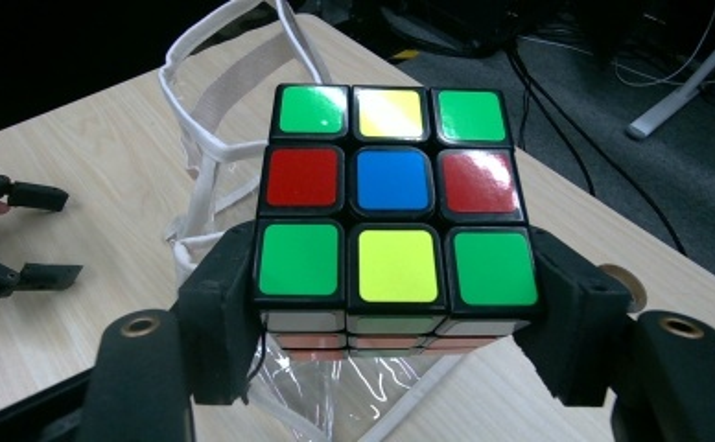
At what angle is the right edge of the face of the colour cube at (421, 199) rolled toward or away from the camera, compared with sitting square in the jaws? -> away by 1°
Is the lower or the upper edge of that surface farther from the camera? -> upper
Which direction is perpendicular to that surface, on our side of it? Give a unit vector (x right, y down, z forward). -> x=0.05, y=-0.47, z=-0.88
